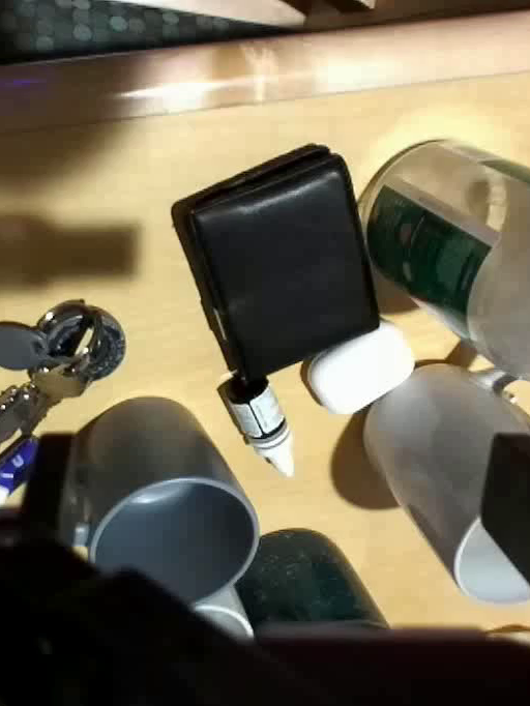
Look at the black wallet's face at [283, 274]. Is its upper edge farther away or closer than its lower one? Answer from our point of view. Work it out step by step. Normal (right, down, forward): x=0.34, y=0.47, z=-0.81
Result: Closer.
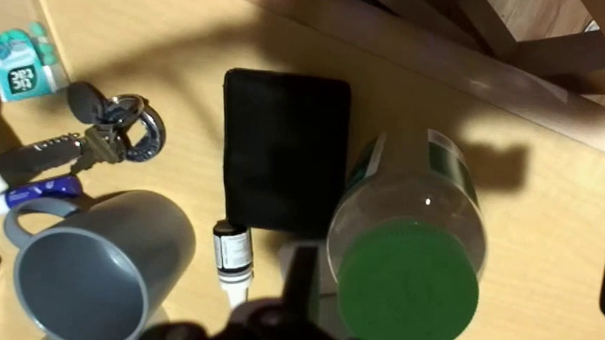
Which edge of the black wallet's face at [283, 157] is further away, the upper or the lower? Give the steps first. Normal (right, down, forward): x=-0.19, y=0.30, z=-0.94
Result: Lower.
